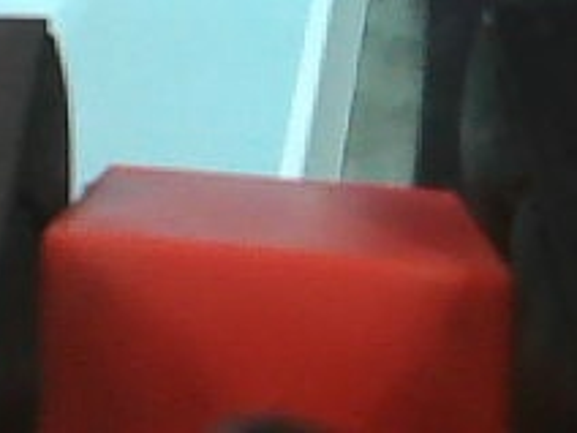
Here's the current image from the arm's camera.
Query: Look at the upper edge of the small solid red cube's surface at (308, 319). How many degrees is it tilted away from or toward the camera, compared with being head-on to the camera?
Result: toward the camera by 16°
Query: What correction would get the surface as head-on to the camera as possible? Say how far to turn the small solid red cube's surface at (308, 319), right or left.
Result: turn it right by 4°
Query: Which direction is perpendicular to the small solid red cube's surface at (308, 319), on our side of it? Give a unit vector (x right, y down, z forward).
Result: [-0.08, 0.22, -0.97]
